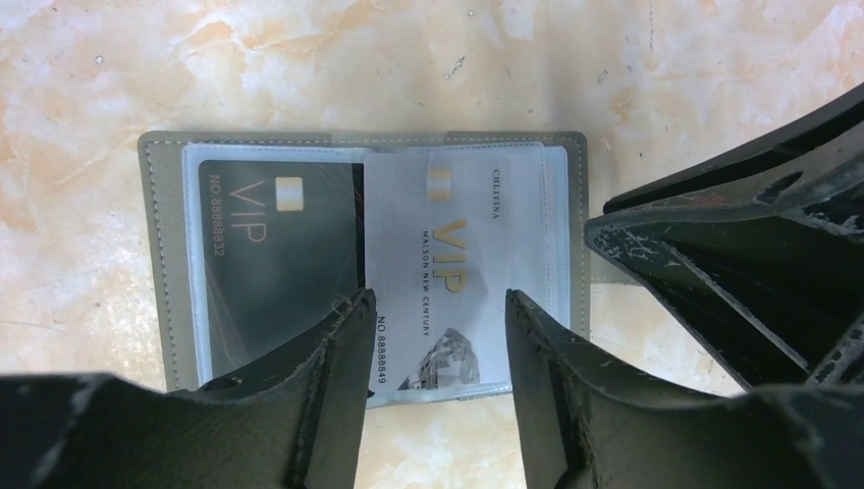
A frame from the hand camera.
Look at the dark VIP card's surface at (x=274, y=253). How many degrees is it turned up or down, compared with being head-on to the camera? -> Down by 6 deg
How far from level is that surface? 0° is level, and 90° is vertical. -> 3 deg
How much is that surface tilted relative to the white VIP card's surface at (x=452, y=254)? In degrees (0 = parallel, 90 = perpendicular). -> 4 deg
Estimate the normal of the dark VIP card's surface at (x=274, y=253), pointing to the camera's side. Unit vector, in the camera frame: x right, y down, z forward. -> x=0.24, y=0.09, z=-0.97
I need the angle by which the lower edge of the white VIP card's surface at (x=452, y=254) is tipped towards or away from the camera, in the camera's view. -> Away by 6 deg
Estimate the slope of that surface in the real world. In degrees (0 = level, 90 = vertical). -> 0 deg
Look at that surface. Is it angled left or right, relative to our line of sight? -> Right
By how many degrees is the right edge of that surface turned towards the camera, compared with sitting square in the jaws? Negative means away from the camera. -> -11
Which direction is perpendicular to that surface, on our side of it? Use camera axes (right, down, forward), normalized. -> x=0.18, y=0.08, z=-0.98
